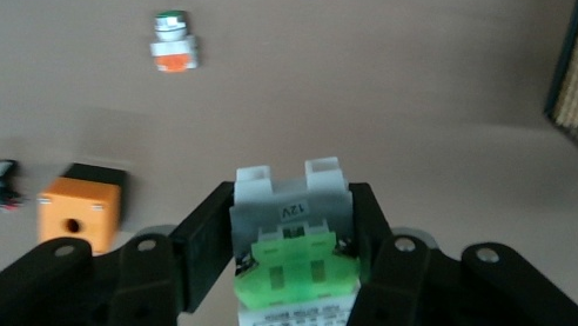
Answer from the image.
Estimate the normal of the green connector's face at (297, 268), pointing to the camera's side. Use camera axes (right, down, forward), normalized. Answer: [0.06, 0.29, -0.95]
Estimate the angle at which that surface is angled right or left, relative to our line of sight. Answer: 5° right
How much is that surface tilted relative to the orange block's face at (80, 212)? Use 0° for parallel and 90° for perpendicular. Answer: 17°
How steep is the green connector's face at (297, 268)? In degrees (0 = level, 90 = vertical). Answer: 15°
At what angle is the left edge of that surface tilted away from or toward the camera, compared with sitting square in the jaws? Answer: 8° toward
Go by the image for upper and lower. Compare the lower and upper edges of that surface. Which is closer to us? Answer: upper
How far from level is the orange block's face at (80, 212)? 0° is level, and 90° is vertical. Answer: 2°
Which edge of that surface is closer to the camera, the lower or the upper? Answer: upper
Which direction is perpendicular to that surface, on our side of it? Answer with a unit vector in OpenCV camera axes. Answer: [-0.07, 0.54, -0.84]
